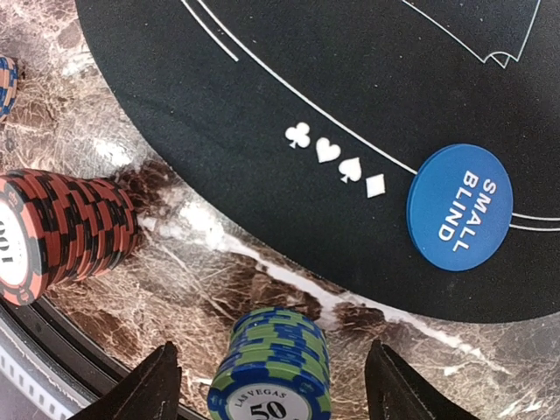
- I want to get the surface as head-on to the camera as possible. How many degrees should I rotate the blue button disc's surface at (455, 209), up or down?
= turn it 11 deg up
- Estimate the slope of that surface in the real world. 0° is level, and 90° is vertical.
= 1 deg
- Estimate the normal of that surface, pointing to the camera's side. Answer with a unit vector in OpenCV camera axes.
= (-0.07, 0.17, -0.98)
